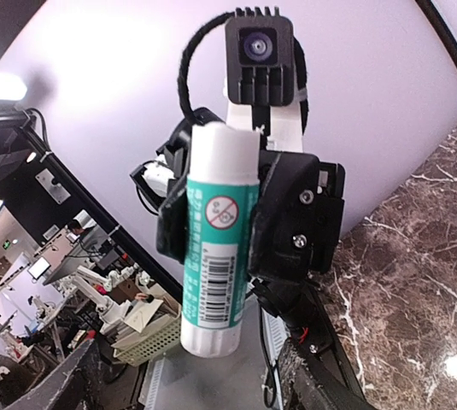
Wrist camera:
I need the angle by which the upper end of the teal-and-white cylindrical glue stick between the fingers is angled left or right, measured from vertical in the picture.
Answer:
4° right
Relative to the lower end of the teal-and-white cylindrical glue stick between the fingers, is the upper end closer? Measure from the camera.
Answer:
Yes
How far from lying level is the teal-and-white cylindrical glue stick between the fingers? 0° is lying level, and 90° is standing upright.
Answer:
46°
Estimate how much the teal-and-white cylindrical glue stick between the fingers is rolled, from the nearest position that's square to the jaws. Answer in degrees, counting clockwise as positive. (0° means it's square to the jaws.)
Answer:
2
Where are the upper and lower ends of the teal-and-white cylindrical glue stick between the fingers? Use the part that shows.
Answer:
(225, 122) and (208, 357)
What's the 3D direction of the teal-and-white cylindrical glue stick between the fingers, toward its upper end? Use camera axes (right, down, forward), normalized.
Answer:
x=0.07, y=-0.97, z=-0.24
